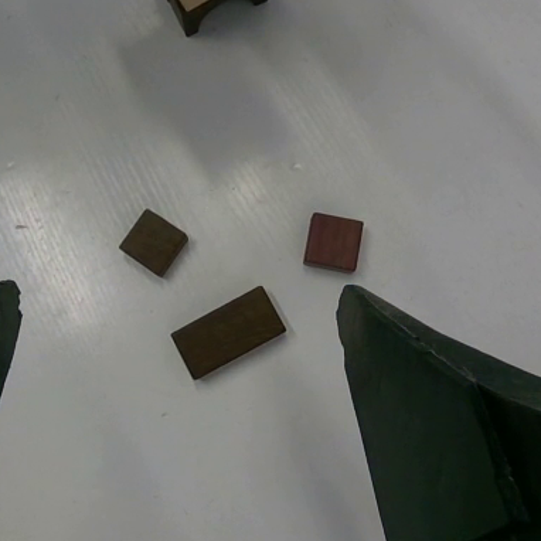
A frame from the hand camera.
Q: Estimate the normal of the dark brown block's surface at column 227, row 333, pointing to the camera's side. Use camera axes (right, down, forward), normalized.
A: x=0.00, y=-0.17, z=-0.99
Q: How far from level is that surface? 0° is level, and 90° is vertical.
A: 3°
